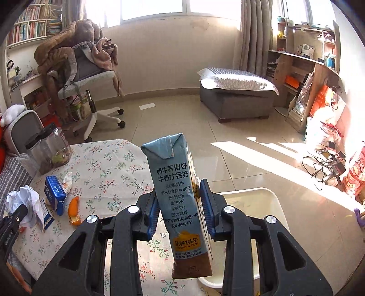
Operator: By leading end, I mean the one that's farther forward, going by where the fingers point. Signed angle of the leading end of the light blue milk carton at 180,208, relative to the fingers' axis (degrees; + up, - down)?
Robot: 66
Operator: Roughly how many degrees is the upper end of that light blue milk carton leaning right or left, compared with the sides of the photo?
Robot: left by 13 deg
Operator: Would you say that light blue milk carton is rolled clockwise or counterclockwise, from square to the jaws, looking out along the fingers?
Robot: counterclockwise
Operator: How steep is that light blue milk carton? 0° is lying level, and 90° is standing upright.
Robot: 41 deg
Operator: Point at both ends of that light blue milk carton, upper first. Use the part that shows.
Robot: 165,136 and 199,279
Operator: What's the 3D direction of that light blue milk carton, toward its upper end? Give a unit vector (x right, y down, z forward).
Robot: [-0.21, -0.96, 0.16]
